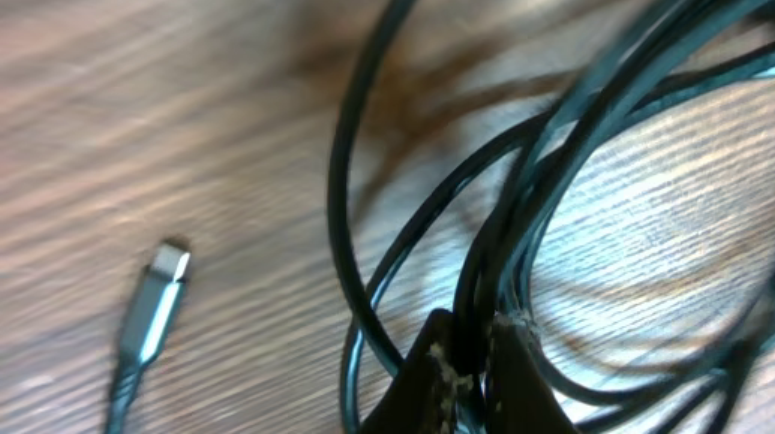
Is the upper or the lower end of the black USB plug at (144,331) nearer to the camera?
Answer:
the upper end
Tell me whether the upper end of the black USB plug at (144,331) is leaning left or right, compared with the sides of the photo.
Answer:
right
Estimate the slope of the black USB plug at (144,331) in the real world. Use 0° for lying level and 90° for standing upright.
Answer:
0 deg
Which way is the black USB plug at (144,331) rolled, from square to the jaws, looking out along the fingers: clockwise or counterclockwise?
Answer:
clockwise
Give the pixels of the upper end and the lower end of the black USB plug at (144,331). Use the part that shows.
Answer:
(174,244) and (107,433)
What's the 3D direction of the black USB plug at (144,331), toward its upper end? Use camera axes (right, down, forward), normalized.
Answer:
(0.39, -0.81, -0.44)
